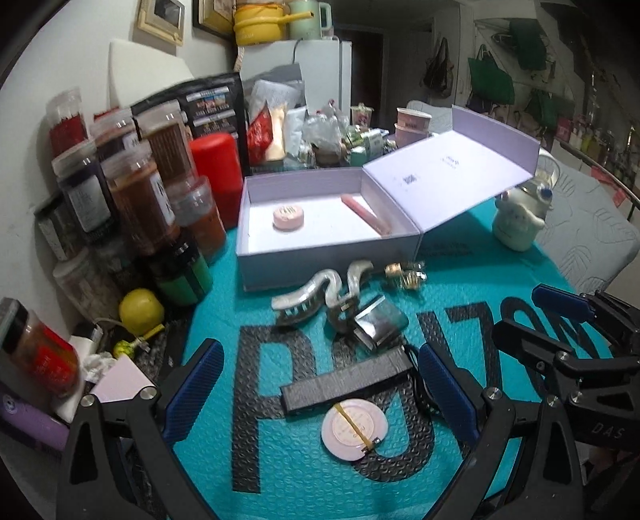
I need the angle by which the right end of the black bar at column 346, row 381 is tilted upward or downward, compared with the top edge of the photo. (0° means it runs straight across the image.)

Up by 20 degrees

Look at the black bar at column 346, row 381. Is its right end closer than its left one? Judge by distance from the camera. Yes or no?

No

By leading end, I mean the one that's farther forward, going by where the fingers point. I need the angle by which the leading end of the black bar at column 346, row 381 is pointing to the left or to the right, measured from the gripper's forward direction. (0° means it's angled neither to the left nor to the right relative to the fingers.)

Right by 74 degrees

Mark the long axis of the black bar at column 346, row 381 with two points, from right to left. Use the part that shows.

column 408, row 356 and column 282, row 401

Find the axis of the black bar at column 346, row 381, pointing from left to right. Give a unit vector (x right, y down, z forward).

[0.94, -0.22, 0.25]

